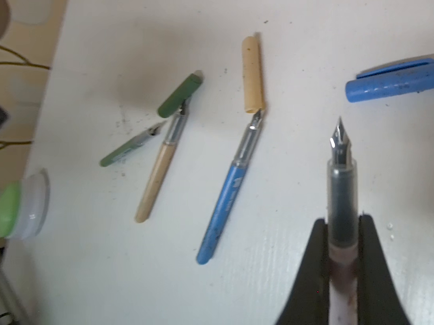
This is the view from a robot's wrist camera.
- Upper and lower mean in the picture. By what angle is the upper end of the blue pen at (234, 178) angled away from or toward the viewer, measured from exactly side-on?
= toward by 27°
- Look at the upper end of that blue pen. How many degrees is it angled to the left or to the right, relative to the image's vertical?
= right by 21°
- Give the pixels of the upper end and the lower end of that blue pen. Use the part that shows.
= (261, 109) and (201, 264)
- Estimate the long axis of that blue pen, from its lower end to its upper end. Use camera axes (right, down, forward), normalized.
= [0.29, -0.87, -0.40]
